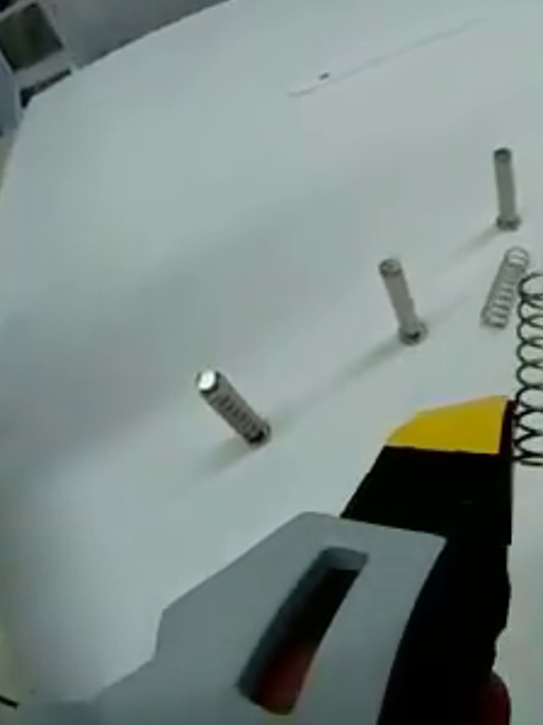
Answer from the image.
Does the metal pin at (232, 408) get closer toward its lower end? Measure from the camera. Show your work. Ends: lower (266, 441); upper (200, 373)
Axis, upper to lower (right, down, forward): [0.40, 0.54, 0.74]
Result: nope
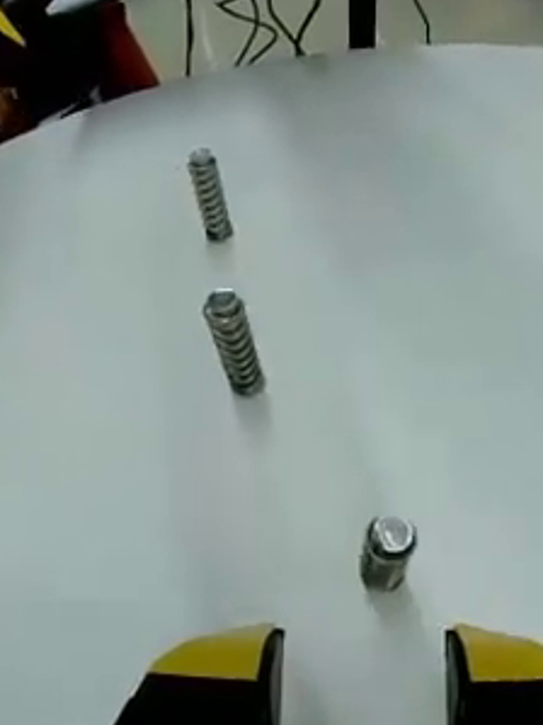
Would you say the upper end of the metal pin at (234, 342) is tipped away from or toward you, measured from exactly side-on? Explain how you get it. Ends: upper (218, 290); lower (251, 393)
Axis, lower to upper (right, down, forward): [-0.14, -0.59, -0.80]
Result: toward
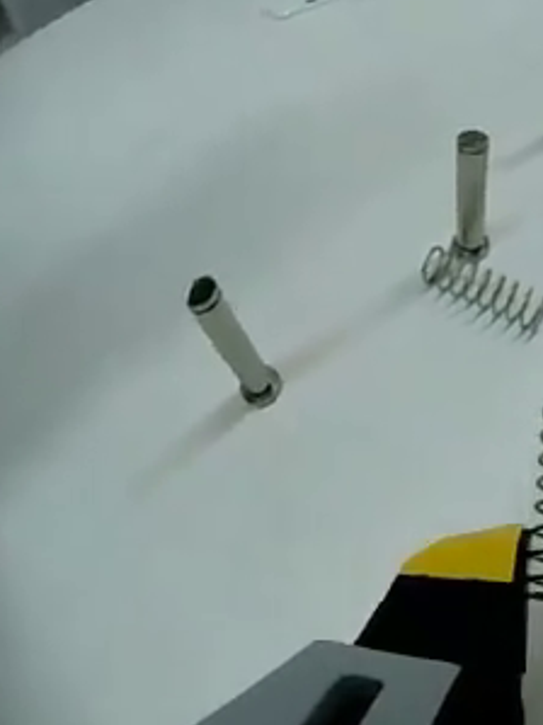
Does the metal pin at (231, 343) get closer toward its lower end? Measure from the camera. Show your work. Ends: lower (272, 401); upper (194, 282)
Axis, upper to lower (right, down, forward): [0.32, 0.50, 0.81]
Result: nope
